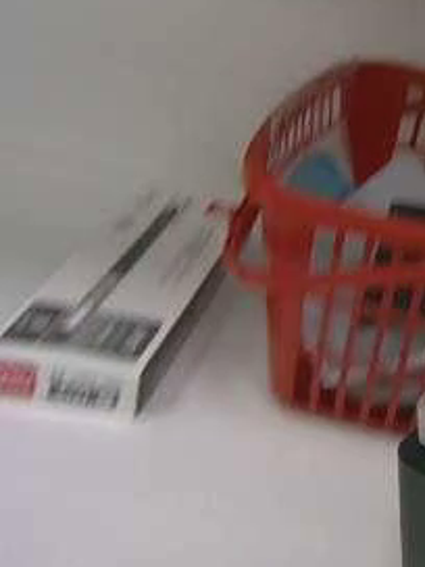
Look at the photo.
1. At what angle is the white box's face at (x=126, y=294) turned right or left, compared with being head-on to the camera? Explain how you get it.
Normal (right, down, forward): (0.08, -0.81, -0.58)
Result: 4° right.
